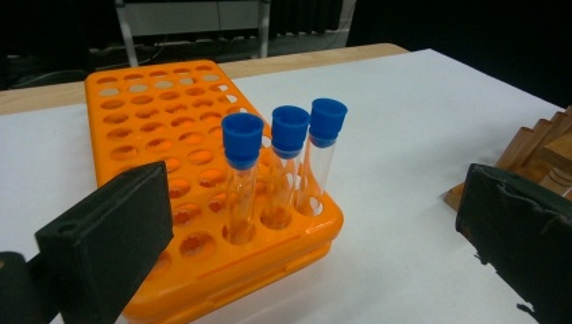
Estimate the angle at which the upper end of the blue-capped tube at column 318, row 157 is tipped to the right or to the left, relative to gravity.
0 degrees.

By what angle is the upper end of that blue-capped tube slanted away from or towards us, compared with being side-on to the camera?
Towards us by 44 degrees.

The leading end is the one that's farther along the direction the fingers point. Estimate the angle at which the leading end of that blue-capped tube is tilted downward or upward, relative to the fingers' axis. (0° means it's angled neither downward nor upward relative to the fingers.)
Downward by 63 degrees.

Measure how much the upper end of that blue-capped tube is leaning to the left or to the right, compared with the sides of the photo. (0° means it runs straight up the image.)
To the right by 14 degrees.

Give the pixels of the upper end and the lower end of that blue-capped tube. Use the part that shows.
column 332, row 99 and column 304, row 214

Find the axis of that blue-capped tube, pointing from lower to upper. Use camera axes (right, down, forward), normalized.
(0.10, -0.71, -0.69)

